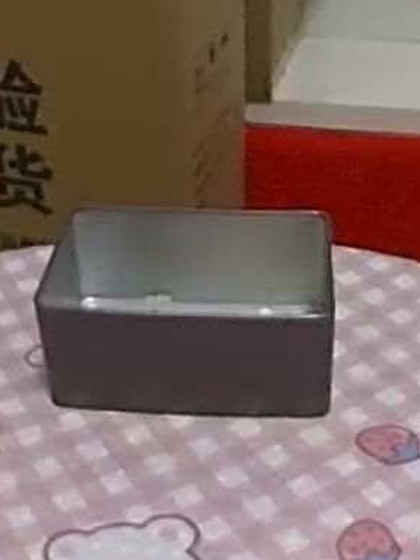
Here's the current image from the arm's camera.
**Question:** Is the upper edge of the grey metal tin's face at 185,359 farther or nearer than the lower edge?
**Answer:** nearer

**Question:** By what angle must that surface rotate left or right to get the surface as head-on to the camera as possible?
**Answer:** turn it right by 7 deg

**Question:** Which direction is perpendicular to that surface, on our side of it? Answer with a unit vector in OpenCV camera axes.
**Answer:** (-0.07, 0.59, -0.80)

